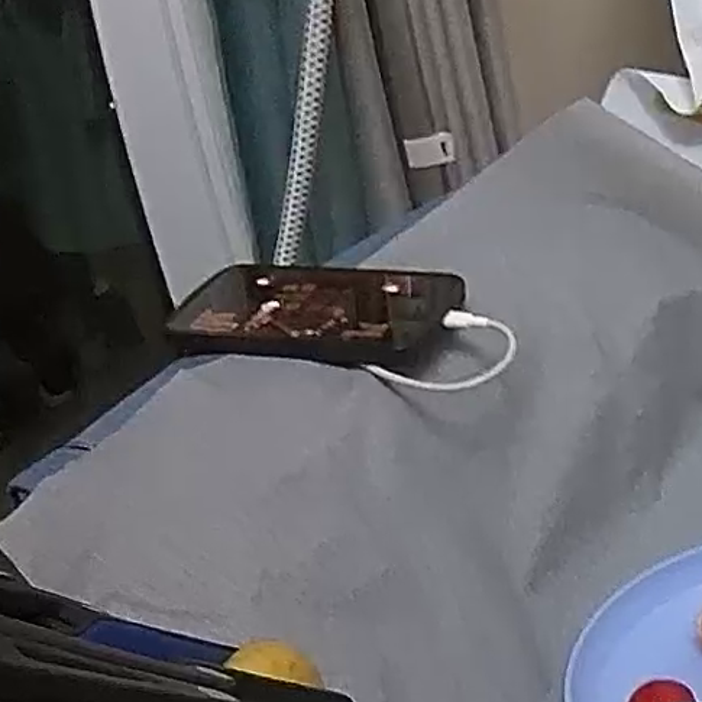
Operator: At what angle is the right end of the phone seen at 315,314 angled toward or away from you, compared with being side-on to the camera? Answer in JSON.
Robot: {"direction": "toward", "degrees": 29}
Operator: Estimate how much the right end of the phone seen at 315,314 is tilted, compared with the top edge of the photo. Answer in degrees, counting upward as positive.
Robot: -2
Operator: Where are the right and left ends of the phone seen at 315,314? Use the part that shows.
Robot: 464,320 and 167,310
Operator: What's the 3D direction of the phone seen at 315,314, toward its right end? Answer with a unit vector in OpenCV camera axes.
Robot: (0.89, 0.05, -0.45)
